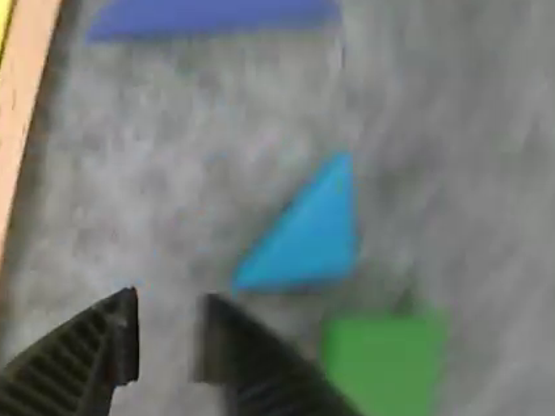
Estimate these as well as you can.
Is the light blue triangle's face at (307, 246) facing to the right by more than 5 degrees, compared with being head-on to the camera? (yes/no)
yes
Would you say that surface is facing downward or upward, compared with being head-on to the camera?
down
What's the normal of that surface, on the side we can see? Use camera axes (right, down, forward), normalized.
(0.28, 0.19, -0.94)
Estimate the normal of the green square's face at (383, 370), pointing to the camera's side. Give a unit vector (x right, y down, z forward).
(0.32, 0.13, -0.94)
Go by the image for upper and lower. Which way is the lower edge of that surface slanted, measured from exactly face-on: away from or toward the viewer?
away
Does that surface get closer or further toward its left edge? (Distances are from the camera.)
closer
